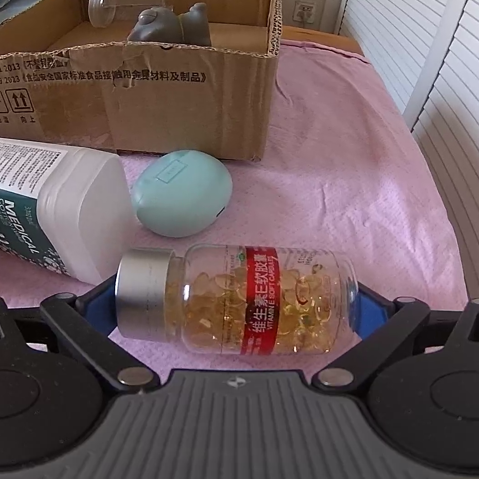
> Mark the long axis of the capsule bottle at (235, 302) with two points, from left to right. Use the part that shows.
(115, 287) and (356, 307)
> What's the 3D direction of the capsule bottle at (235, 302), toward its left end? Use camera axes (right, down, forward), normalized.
[-1.00, -0.09, -0.04]
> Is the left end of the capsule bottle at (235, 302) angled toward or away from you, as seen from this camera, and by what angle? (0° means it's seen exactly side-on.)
3 degrees toward.
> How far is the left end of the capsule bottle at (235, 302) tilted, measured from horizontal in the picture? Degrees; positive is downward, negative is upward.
-5
